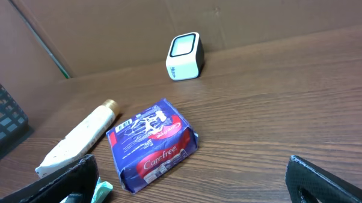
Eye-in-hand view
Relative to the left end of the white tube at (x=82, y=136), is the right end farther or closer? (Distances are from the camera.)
farther
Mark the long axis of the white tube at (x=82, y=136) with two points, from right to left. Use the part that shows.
(x=118, y=104) and (x=39, y=176)
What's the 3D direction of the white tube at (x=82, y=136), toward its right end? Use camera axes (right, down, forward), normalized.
[0.42, -0.58, 0.70]
